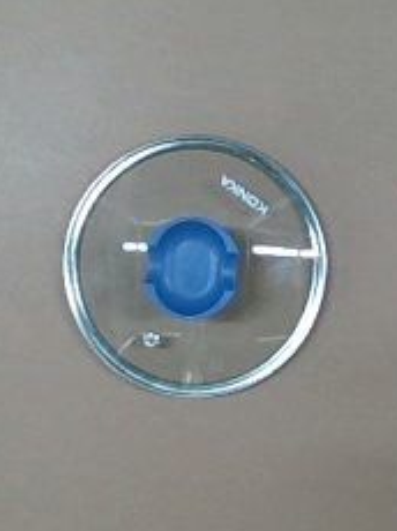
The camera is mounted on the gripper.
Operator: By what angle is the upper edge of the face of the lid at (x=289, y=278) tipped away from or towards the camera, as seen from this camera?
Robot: towards the camera by 2 degrees
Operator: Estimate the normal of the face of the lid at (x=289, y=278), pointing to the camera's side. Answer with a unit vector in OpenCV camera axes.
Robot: x=-0.05, y=0.02, z=-1.00
